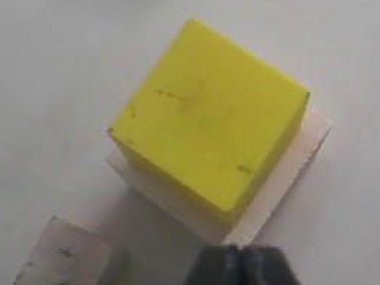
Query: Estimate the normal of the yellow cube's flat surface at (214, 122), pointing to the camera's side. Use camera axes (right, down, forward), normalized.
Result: x=-0.09, y=-0.20, z=-0.98
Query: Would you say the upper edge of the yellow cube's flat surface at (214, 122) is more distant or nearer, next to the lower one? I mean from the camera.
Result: more distant
